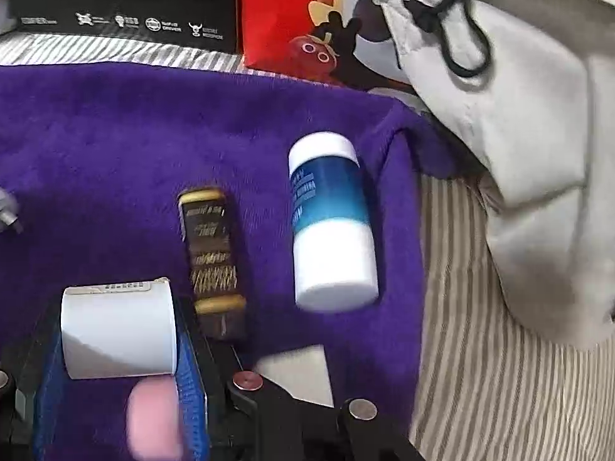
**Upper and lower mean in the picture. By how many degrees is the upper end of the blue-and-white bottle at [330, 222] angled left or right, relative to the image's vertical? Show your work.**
Ends: upper [318, 132]; lower [335, 313]
Result: 6° left

